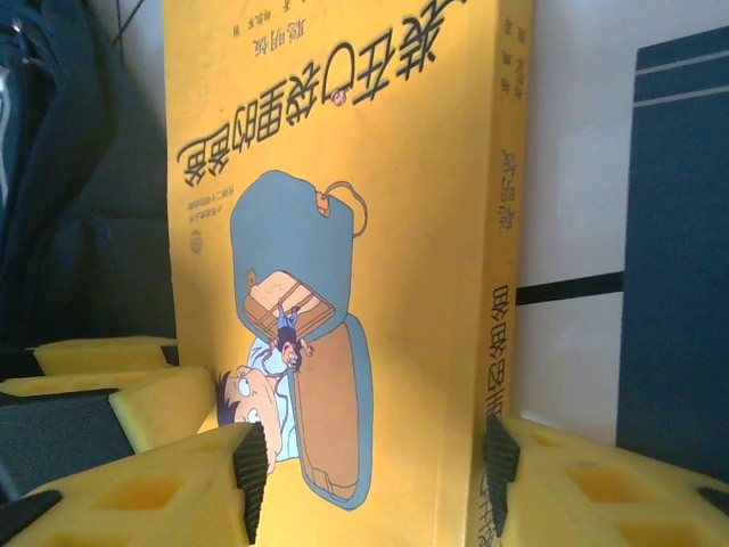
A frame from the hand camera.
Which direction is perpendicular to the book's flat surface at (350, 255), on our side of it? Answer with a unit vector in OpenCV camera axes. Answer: (-0.67, 0.02, -0.74)
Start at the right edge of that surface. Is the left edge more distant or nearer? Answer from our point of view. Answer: More distant
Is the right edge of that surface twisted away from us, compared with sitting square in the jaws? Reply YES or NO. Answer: NO
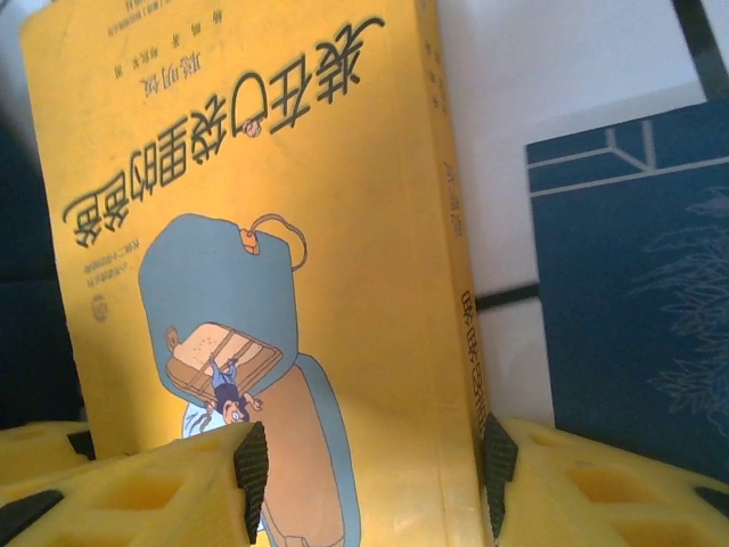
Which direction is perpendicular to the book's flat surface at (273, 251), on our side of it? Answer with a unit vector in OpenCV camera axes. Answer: (-0.47, 0.05, -0.88)
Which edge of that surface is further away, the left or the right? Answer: The left edge
